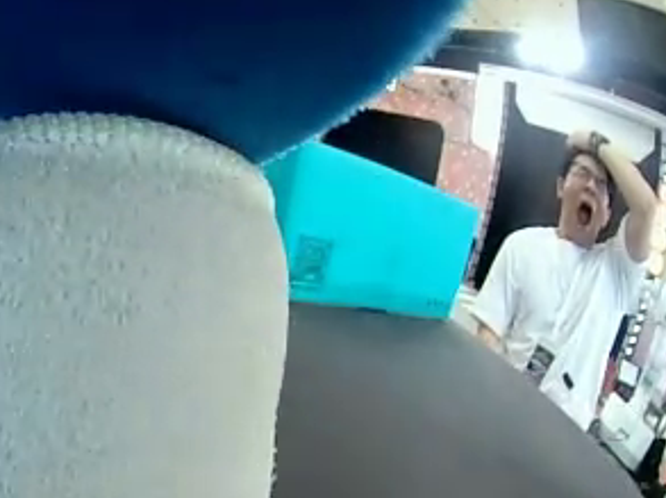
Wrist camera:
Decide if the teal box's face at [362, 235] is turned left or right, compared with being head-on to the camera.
right
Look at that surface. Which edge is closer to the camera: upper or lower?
the upper edge
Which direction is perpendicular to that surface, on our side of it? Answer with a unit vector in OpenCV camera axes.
x=0.61, y=0.33, z=-0.72
